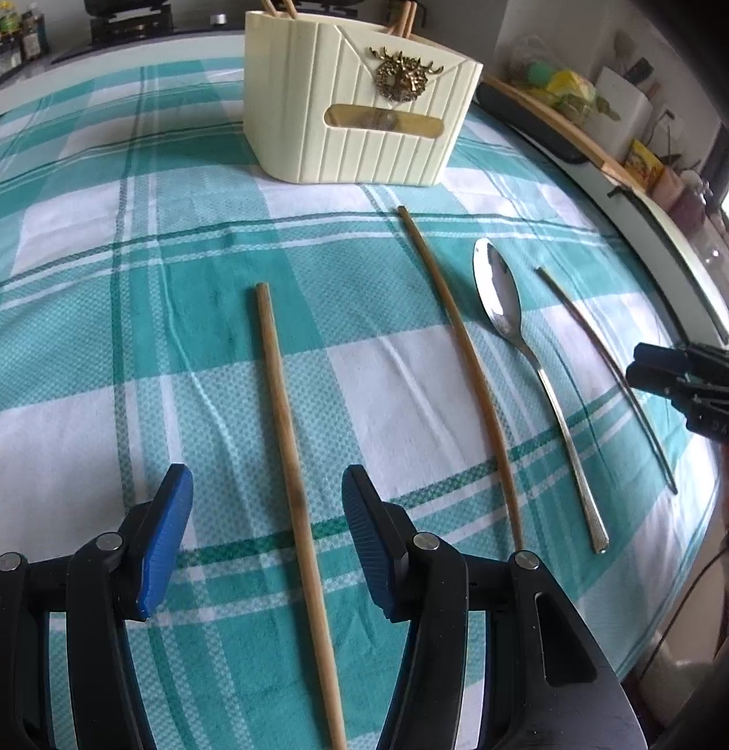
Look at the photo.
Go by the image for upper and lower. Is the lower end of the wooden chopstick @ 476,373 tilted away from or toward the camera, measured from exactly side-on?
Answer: toward the camera
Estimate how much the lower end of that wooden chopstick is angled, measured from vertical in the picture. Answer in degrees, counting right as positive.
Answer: 19
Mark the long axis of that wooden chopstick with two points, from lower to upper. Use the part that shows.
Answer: 518,550 and 399,206
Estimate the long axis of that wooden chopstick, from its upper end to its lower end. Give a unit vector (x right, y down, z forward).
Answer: [0.20, 0.88, -0.43]
